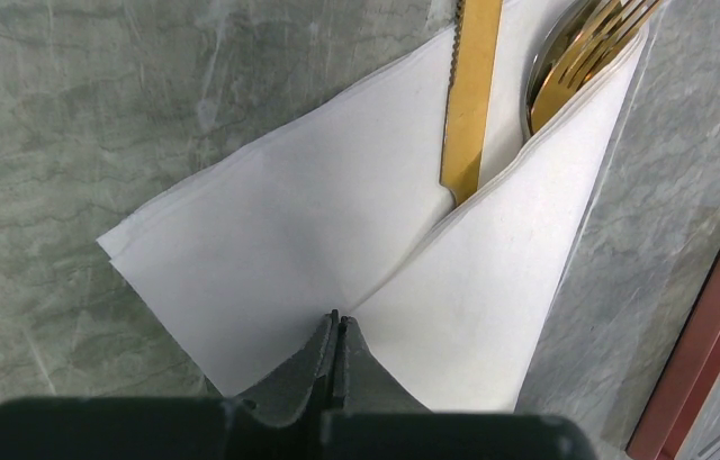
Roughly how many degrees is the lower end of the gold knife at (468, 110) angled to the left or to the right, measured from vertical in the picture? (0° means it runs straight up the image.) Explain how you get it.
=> Ends: lower (456, 205); upper (481, 0)
Result: Left by 7 deg
